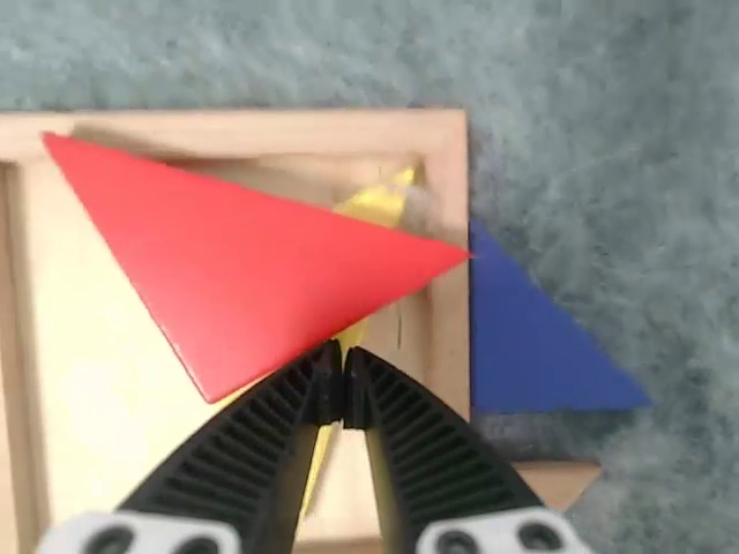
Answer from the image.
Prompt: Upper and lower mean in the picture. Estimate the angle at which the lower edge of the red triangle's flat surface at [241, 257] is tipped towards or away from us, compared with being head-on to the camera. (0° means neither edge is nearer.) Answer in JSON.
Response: {"direction": "none", "degrees": 0}

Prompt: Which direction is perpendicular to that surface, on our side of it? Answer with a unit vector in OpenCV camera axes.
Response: [0.05, 0.03, -1.00]

